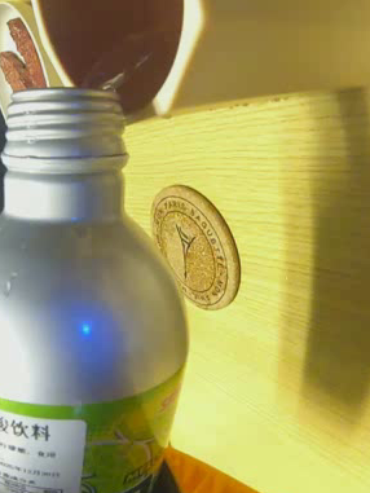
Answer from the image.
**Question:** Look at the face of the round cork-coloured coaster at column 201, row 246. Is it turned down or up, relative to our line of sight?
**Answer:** Down.

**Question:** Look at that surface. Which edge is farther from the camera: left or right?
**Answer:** The left edge.

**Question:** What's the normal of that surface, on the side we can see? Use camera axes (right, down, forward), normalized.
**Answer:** (-0.78, 0.30, -0.54)

